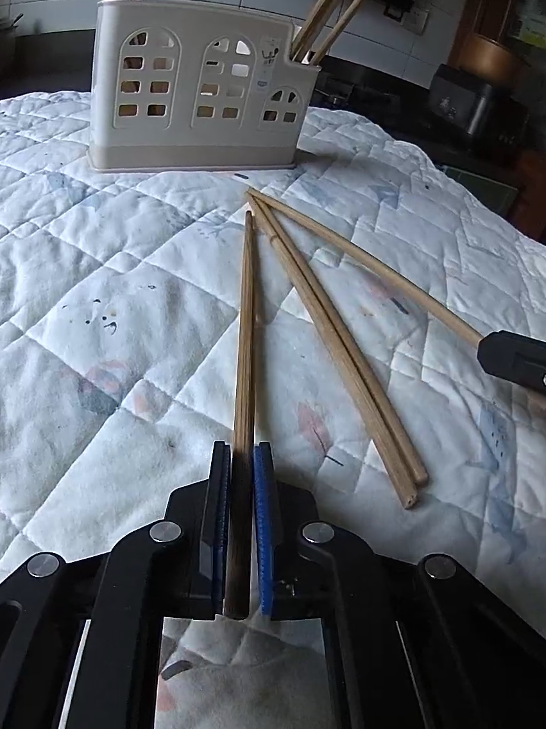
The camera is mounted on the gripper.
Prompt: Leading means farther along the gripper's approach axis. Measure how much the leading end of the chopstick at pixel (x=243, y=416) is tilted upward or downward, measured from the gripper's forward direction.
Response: Up by 31°

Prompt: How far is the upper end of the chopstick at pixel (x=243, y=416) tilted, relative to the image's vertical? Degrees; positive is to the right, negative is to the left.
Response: 2

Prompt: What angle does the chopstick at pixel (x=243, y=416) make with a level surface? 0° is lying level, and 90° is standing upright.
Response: 1°

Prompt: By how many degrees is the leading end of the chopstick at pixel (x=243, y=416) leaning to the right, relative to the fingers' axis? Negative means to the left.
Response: 2

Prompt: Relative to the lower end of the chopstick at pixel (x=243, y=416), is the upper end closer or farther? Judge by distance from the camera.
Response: Farther

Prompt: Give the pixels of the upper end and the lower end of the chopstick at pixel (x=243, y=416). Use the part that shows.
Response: (x=250, y=211) and (x=236, y=619)

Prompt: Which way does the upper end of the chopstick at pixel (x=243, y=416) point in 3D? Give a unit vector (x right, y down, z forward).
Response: [-0.02, -0.74, 0.67]

